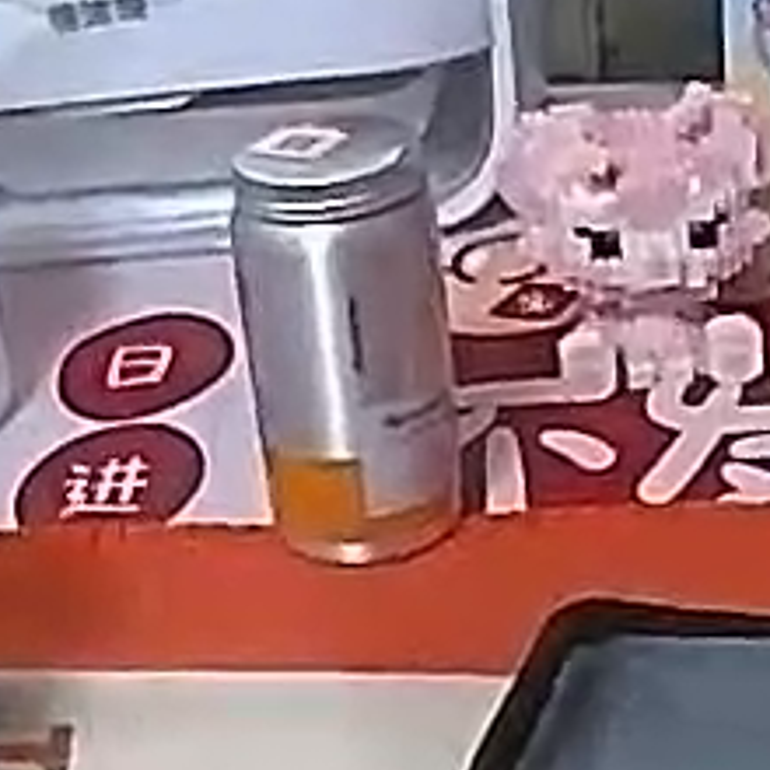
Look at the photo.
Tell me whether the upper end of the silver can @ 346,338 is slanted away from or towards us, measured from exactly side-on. towards
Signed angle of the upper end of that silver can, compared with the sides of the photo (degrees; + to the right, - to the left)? -7
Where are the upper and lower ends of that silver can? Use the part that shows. 317,116 and 375,562
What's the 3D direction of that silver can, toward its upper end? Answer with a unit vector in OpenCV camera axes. [-0.11, -0.90, -0.42]
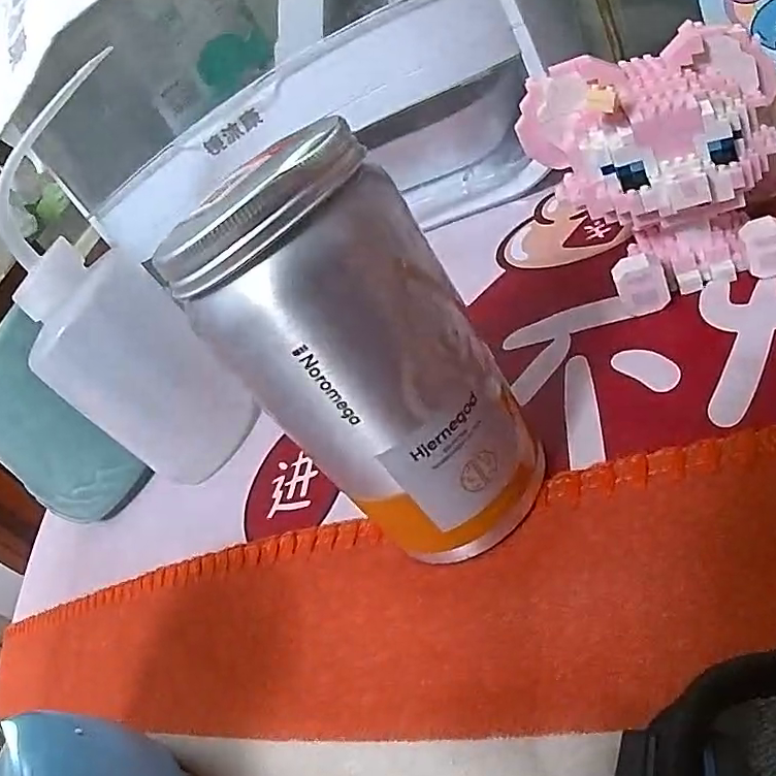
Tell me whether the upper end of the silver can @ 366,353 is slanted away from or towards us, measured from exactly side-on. towards
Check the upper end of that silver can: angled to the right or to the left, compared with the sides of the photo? left
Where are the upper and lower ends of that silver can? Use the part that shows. 247,161 and 497,544
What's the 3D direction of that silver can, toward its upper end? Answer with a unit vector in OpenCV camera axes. [-0.50, -0.73, -0.47]
